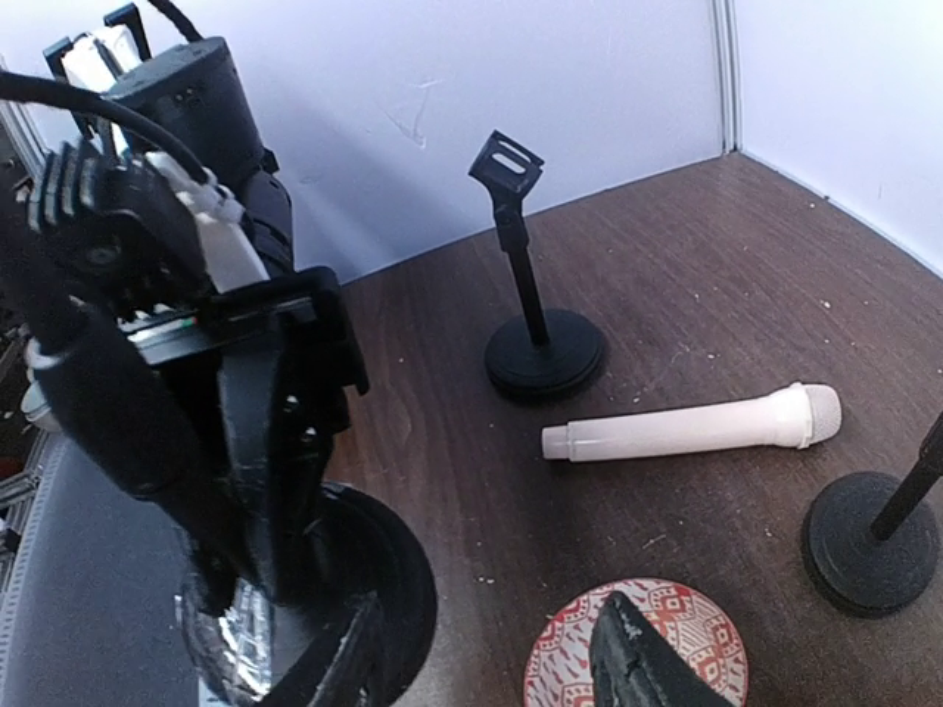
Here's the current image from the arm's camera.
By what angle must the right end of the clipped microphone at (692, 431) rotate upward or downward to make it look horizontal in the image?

turn it downward by 6 deg

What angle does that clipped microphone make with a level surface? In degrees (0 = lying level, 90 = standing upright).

5 deg

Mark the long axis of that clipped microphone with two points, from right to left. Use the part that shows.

(841, 411) and (542, 444)

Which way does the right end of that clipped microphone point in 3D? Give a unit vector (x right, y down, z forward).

x=0.93, y=-0.11, z=-0.36

